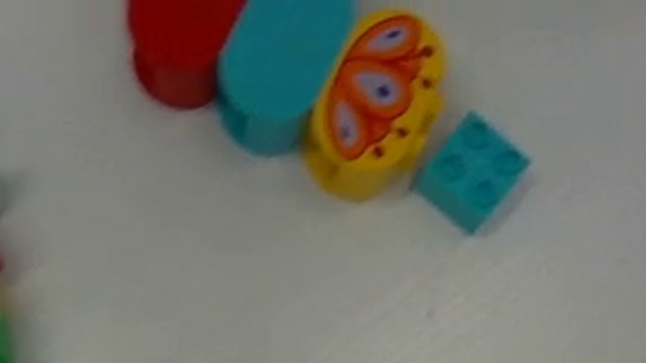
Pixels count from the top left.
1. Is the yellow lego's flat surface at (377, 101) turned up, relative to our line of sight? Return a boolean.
True
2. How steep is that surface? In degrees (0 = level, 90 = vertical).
1 degree
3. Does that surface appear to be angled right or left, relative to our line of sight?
Right
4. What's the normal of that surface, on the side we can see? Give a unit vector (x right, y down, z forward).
(0.14, -0.35, -0.93)
